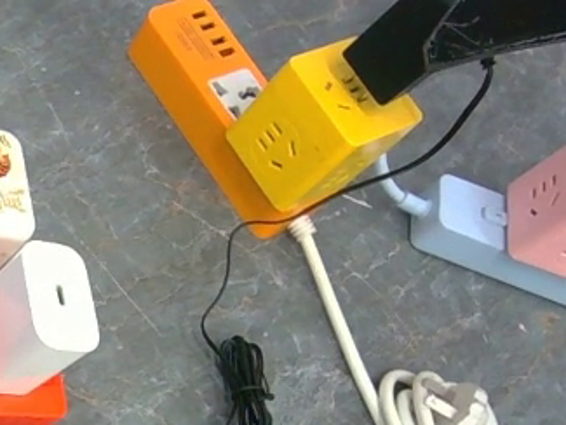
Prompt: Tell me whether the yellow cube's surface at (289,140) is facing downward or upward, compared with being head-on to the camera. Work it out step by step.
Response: Normal (right, down, forward): x=-0.62, y=0.27, z=-0.74
Result: down

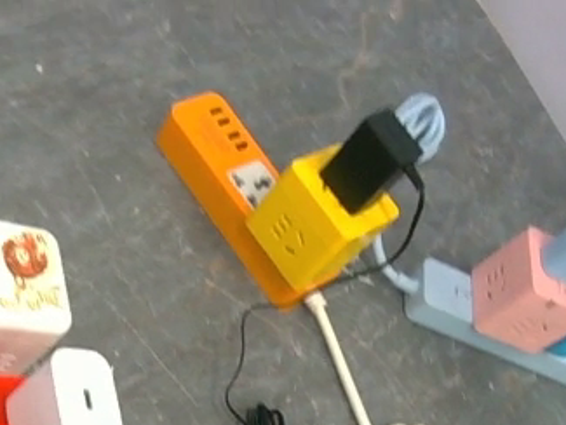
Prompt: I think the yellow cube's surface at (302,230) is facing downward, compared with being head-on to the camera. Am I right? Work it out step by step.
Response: Normal (right, down, forward): x=-0.64, y=0.26, z=-0.72
Result: yep

